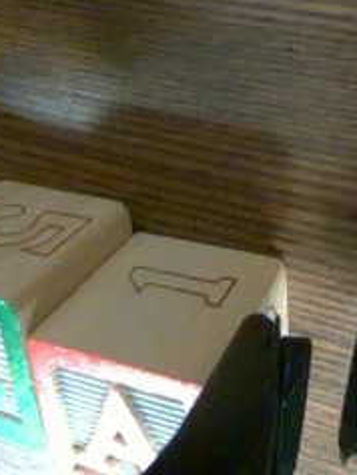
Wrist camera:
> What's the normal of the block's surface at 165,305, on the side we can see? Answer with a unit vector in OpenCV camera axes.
x=-0.10, y=-0.81, z=-0.57
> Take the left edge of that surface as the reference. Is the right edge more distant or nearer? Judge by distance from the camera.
Nearer.
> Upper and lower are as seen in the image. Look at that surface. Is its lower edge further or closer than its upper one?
Closer.
